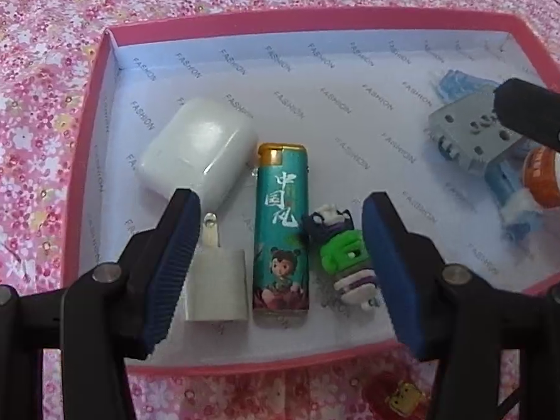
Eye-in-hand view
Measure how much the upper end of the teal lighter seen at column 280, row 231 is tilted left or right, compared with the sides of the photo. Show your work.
Ends: upper column 283, row 143; lower column 277, row 318
Result: Right by 2°
